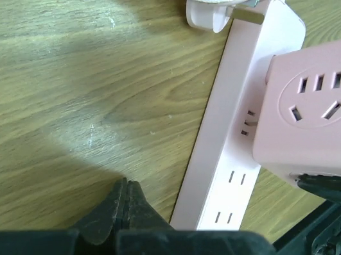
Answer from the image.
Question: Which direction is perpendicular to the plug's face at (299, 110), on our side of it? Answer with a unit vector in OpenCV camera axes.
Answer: x=-0.68, y=-0.38, z=-0.63

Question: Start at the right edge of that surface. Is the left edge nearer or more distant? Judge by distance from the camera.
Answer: more distant

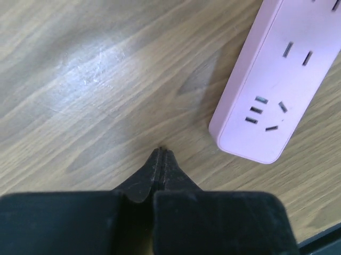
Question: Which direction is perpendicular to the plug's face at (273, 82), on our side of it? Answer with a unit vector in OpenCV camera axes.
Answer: x=0.04, y=0.31, z=-0.95

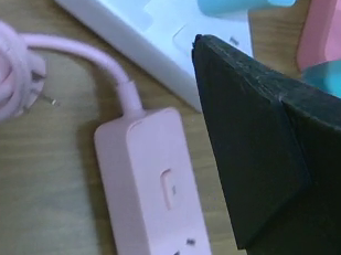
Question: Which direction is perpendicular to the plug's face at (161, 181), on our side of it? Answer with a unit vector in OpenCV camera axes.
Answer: x=0.73, y=-0.02, z=-0.68

